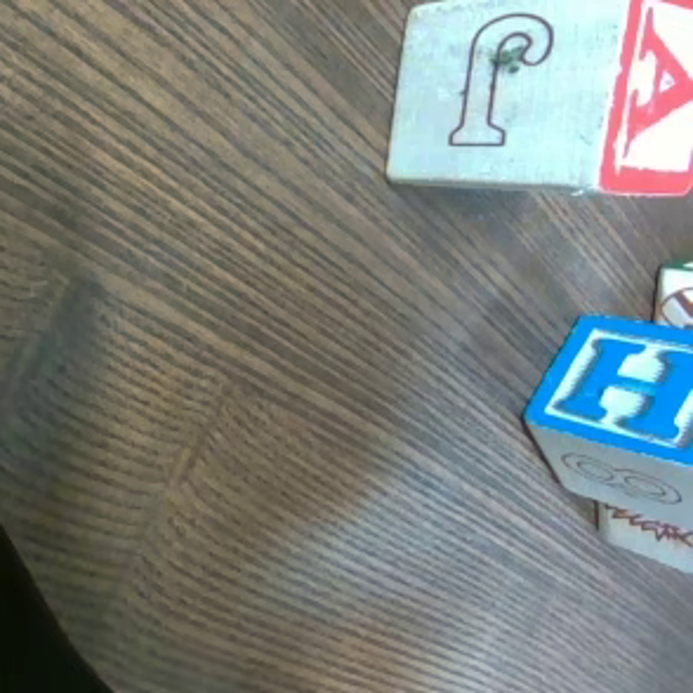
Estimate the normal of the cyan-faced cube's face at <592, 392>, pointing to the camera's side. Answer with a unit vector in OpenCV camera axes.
[-0.35, -0.56, -0.75]
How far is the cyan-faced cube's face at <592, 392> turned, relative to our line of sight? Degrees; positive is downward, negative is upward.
-32
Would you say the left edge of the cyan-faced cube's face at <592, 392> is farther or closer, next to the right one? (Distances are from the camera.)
farther
